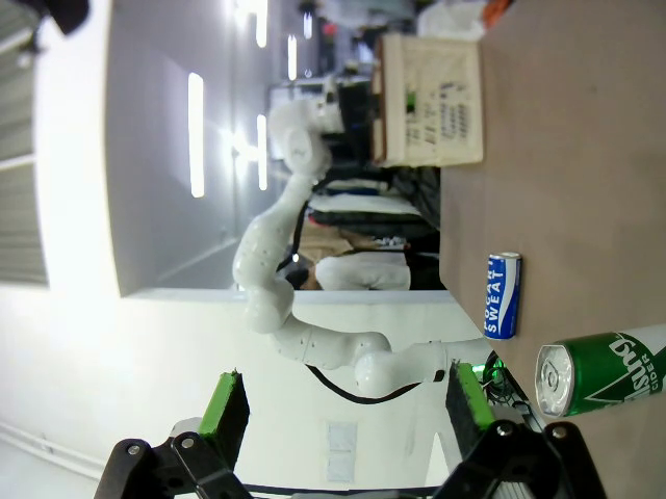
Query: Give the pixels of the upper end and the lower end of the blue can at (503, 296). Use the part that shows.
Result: (505, 252) and (499, 339)
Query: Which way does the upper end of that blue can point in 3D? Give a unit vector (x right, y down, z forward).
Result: [0.00, -1.00, -0.07]
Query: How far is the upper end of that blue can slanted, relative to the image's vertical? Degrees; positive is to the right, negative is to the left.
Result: 4
